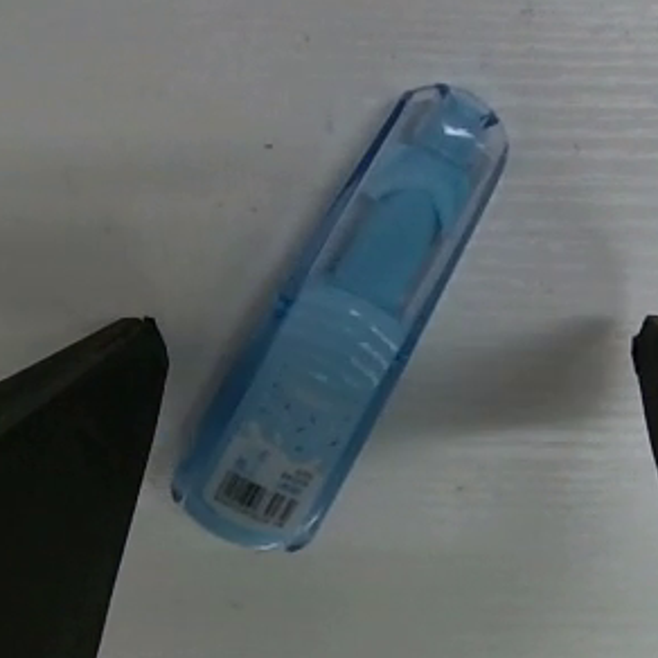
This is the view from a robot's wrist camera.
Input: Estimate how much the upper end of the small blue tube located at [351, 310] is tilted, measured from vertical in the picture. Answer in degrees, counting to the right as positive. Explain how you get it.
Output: Ends: upper [465, 92]; lower [230, 541]
Result: 28
